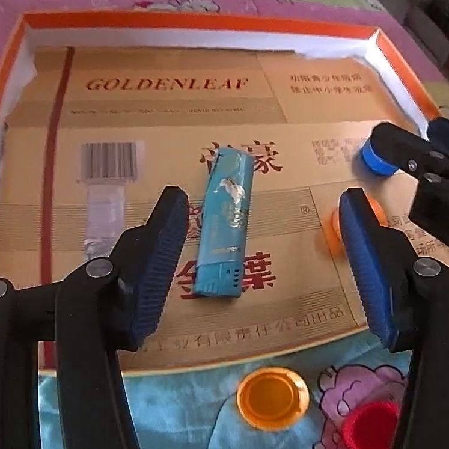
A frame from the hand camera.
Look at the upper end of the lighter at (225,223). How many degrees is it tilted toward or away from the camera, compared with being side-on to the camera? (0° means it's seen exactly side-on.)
25° away from the camera
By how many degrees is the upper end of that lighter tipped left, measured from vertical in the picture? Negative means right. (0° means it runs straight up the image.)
-6
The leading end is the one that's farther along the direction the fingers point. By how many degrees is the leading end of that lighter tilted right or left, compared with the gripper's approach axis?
3° right
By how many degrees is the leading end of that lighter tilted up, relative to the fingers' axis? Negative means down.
31
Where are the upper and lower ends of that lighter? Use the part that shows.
(234,147) and (217,299)
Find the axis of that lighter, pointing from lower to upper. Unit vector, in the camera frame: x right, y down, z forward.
[0.11, -0.91, 0.40]
